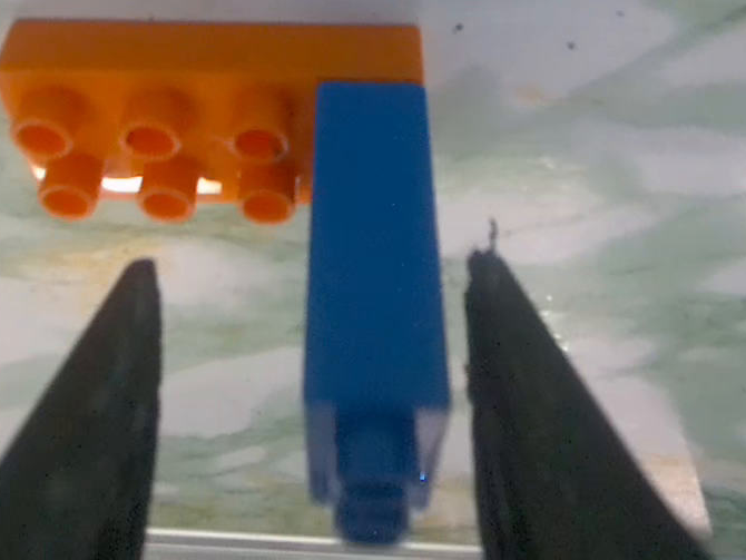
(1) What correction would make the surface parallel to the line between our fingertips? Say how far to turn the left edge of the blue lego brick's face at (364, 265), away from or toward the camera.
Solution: turn it 1 degree toward the camera
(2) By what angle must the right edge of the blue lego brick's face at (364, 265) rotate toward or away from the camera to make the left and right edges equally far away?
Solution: turn it 4 degrees toward the camera
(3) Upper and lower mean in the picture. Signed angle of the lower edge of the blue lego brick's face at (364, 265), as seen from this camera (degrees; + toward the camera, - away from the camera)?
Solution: 24
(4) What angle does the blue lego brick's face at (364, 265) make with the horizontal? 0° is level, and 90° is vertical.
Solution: 87 degrees
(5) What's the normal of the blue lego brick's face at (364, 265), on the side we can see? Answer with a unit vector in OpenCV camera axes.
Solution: x=0.07, y=-0.39, z=-0.92
